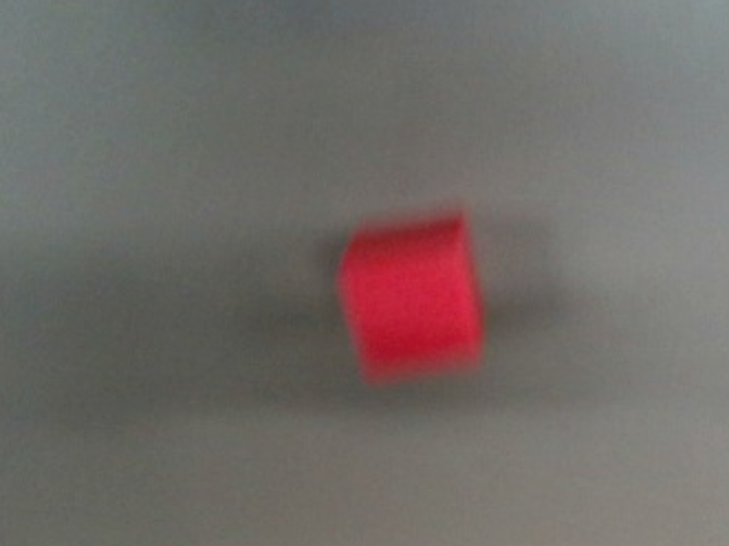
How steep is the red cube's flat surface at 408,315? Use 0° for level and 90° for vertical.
2°
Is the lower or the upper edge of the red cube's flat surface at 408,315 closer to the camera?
upper
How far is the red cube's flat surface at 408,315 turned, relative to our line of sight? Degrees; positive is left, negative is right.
6
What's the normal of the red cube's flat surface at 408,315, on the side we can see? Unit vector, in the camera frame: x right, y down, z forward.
x=-0.14, y=0.38, z=-0.91
